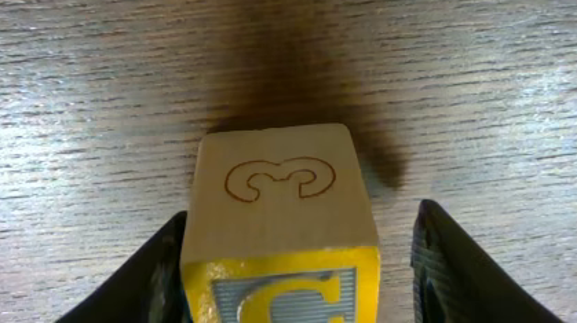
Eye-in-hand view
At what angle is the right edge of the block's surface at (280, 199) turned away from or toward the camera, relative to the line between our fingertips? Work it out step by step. Normal (right, down, forward): x=-0.05, y=-0.66, z=-0.75
Line between the fingertips: x=1.00, y=0.01, z=-0.01
Result: 3 degrees toward.
